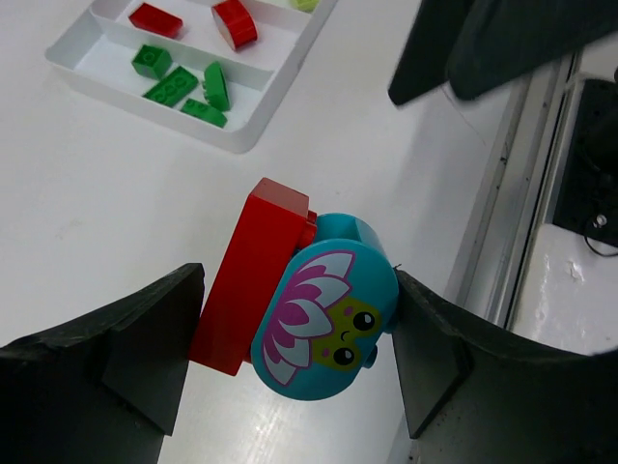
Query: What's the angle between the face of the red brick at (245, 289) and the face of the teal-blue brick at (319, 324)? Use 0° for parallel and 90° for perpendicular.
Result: 1 degree
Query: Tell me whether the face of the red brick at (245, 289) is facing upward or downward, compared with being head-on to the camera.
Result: downward
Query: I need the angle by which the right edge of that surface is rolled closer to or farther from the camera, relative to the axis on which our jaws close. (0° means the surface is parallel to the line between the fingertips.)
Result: closer to the camera by 2 degrees
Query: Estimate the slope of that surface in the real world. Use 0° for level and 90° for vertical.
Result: 38 degrees
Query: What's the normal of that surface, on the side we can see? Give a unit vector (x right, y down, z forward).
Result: [-0.04, 0.29, -0.96]
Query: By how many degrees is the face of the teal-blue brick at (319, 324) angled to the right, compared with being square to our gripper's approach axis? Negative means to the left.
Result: -3
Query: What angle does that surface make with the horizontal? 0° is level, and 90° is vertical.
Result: 38 degrees
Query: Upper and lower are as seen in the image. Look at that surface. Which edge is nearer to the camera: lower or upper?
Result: the upper edge
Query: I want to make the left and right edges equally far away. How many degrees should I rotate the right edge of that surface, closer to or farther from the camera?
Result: turn it farther from the camera by 2 degrees
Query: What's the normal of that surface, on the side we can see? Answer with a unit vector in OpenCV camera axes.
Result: [-0.05, 0.29, -0.96]
